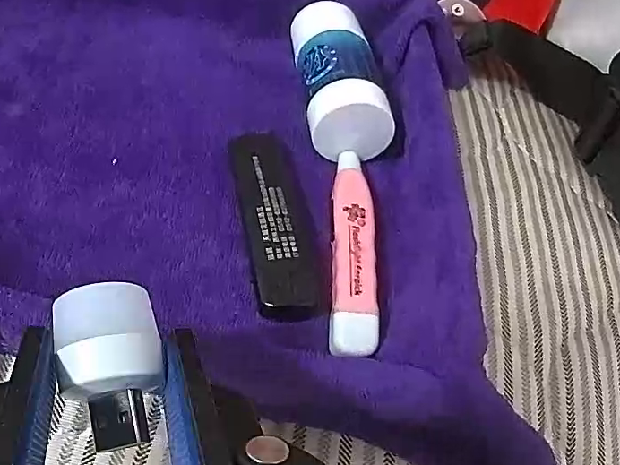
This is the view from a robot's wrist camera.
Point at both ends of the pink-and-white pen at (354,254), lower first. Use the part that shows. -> (354,356) and (349,152)
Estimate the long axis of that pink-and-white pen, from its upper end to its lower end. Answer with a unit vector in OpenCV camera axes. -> [-0.01, 0.81, -0.58]
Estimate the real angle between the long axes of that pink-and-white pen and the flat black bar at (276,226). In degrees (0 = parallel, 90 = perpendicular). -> 14 degrees
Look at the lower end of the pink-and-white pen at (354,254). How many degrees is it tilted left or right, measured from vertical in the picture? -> 1 degree right
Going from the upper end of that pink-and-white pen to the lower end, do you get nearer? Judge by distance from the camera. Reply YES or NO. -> YES
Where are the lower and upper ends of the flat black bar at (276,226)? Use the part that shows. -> (296,319) and (252,133)
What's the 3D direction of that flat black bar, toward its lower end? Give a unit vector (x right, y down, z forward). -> [0.23, 0.82, -0.53]
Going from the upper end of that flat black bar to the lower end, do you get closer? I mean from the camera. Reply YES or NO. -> YES
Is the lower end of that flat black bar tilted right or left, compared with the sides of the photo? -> right
